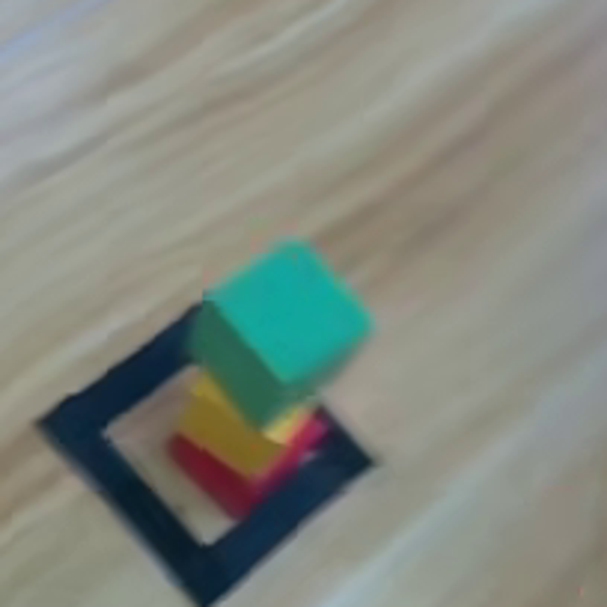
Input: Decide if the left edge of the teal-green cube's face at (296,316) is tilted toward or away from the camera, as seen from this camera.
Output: toward the camera
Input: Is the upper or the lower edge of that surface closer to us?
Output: the lower edge
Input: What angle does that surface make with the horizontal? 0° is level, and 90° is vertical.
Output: 0 deg
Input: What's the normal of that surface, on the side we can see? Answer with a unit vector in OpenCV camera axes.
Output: (0.24, -0.48, -0.85)
